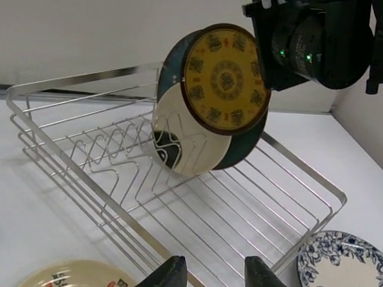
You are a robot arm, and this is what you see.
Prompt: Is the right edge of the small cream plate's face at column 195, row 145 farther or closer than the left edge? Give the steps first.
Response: Normal (right, down, forward): x=-0.53, y=-0.01, z=-0.85
Result: closer

